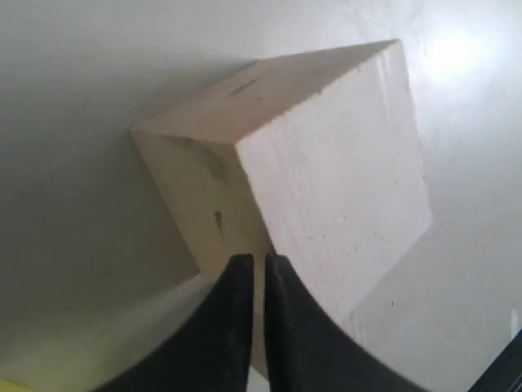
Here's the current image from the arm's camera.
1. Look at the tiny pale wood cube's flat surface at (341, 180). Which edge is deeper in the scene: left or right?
right
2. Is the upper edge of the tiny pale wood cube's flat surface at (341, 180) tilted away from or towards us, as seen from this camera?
towards
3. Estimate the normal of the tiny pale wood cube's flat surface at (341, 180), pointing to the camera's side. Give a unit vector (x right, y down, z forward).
(0.61, 0.17, -0.77)
